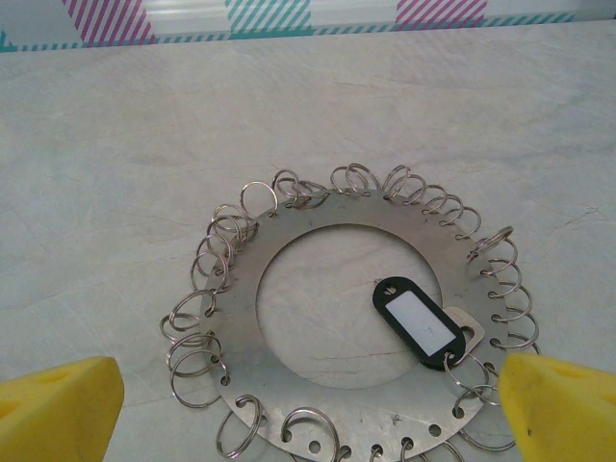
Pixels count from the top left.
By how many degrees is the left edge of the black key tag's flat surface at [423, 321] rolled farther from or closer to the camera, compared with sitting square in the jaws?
Farther from the camera by 7 degrees.

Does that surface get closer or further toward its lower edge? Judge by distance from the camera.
Closer.

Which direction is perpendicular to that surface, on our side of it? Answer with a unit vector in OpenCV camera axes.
[-0.13, -0.66, -0.74]

